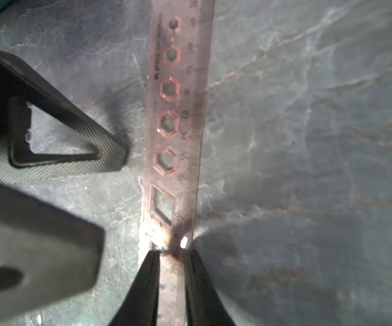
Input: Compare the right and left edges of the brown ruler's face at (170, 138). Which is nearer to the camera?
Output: the right edge
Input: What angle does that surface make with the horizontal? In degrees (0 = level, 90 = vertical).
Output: 0°
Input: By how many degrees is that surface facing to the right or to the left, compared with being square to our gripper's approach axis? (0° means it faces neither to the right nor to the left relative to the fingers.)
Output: 28° to the left
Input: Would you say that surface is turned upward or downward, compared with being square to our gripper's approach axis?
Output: upward
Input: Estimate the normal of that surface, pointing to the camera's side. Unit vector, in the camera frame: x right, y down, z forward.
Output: [-0.32, 0.10, -0.94]
